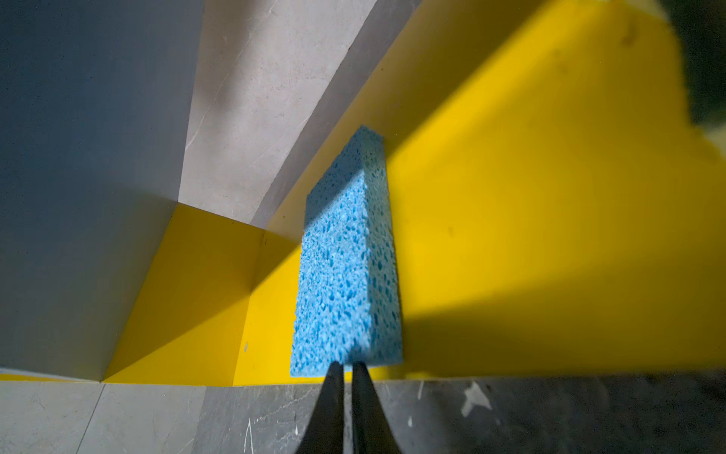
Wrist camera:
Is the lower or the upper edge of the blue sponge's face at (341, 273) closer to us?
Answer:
The lower edge.
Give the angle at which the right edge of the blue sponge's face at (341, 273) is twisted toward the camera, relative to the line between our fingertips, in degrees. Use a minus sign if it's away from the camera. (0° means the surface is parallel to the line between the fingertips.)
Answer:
55
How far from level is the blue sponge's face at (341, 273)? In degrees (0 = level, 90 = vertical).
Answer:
2°.
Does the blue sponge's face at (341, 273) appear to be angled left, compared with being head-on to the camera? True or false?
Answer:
True.
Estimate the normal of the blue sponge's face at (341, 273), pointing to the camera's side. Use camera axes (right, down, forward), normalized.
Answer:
(-0.79, -0.29, -0.54)
